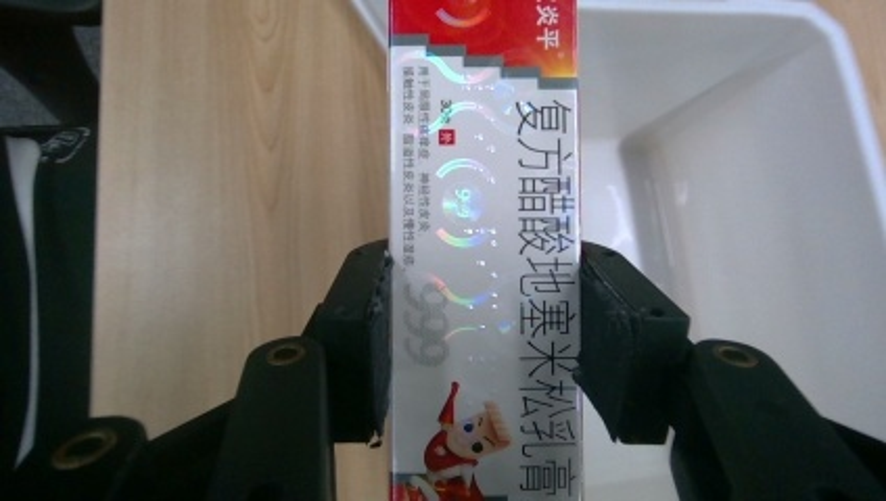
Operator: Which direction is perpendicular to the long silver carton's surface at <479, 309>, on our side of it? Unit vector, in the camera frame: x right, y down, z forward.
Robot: (0.00, -0.05, -1.00)
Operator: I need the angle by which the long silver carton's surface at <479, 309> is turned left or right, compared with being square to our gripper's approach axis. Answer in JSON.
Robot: {"direction": "none", "degrees": 0}
